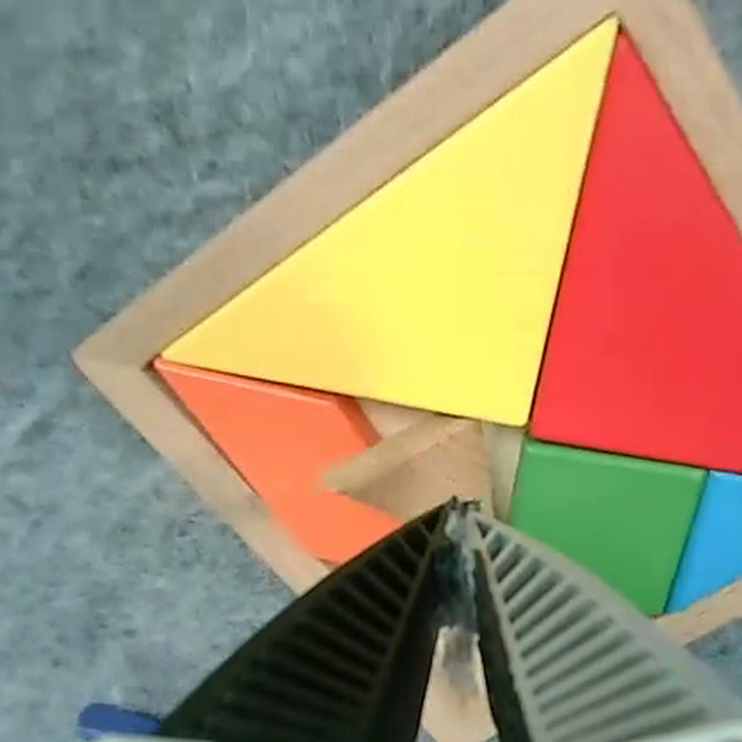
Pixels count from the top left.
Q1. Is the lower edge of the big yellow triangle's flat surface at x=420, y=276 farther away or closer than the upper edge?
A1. farther away

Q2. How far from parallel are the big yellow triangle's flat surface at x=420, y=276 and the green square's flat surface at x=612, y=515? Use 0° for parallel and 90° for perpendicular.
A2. 1°

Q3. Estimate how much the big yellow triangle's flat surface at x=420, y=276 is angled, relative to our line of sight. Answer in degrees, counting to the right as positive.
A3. -7

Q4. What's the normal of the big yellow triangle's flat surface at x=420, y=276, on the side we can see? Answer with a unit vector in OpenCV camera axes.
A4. (-0.18, 0.37, -0.91)

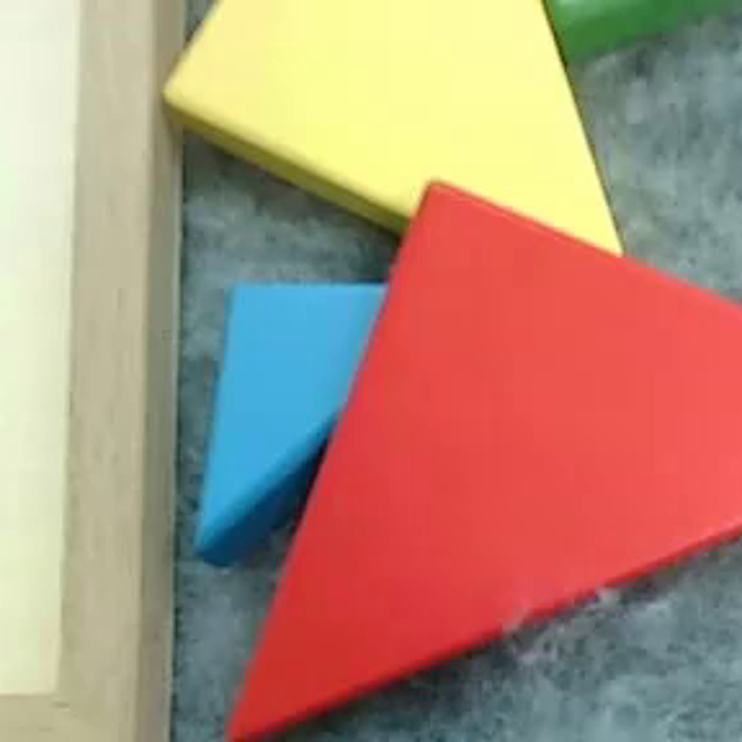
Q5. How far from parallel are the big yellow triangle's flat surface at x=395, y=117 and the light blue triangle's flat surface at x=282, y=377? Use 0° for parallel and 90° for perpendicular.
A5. 4°

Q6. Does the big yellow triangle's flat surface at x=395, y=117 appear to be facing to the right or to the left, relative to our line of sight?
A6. left

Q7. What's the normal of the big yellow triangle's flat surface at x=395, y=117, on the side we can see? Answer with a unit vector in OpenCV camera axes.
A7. (-0.26, -0.35, -0.90)

